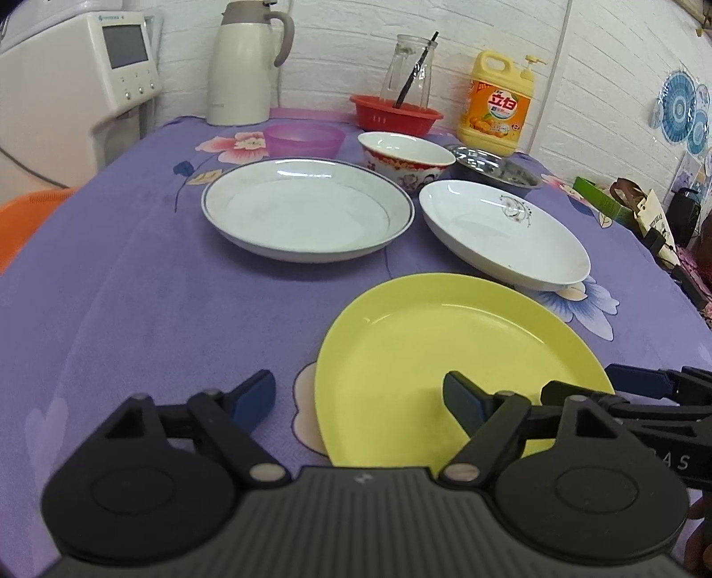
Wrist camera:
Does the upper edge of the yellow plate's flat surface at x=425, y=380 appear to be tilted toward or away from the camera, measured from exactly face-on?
away
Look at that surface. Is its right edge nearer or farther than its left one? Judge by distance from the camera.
farther
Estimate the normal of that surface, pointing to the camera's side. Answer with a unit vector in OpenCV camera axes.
[0.14, -0.72, -0.68]
